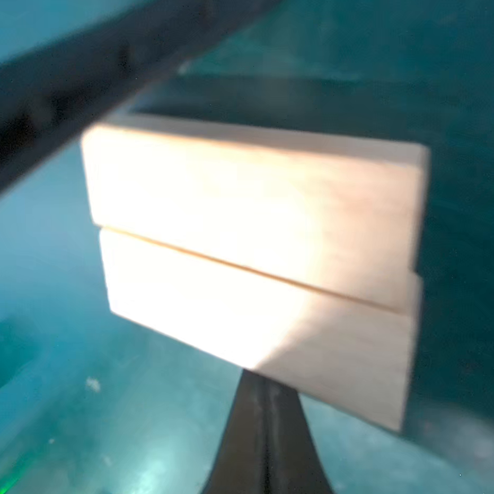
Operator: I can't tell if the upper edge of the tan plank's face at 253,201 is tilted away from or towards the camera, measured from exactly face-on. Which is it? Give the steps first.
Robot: Normal (right, down, forward): (-0.44, 0.42, -0.79)
Result: Towards the camera
